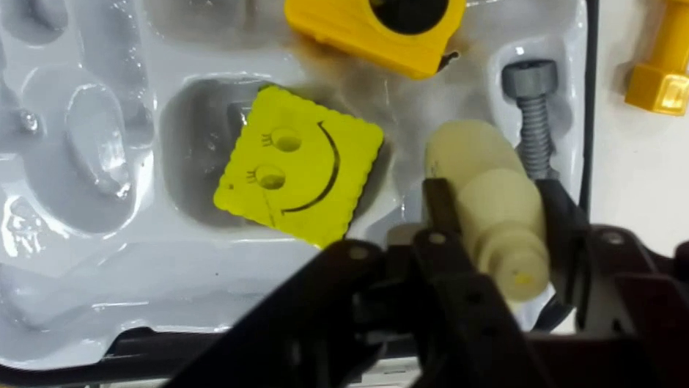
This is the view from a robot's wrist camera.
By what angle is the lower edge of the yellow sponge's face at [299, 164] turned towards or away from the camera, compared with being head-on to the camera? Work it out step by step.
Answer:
Normal (right, down, forward): (-0.04, 0.05, -1.00)
Result: 0°
